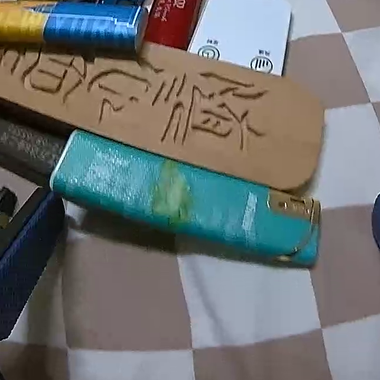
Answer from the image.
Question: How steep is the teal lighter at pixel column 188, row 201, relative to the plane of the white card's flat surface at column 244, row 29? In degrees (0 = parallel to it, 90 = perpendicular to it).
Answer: 3°.

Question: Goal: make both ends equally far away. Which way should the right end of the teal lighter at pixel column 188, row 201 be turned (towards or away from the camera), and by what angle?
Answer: Turn it 5° away from the camera.

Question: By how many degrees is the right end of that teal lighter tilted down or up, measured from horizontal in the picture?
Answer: 17° down.

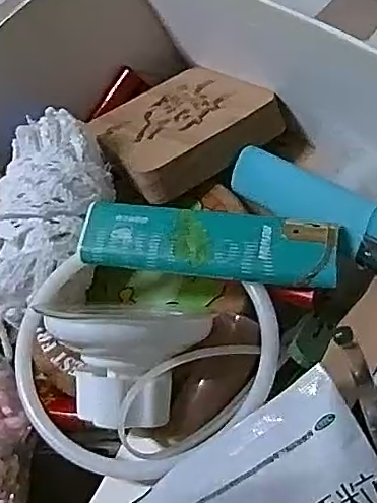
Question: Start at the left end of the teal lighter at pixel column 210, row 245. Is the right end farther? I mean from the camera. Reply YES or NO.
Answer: NO

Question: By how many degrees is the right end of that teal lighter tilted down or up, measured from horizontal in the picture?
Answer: 6° down.

